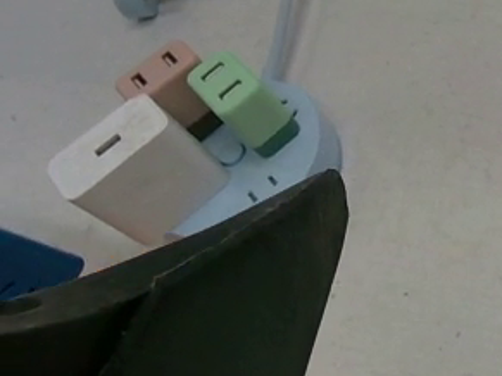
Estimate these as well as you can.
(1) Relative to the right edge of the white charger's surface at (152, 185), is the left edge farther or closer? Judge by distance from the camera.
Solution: closer
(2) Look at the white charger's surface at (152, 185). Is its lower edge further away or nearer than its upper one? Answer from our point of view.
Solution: further away
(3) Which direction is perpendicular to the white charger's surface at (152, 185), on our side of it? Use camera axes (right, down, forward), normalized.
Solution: [0.49, 0.54, -0.68]
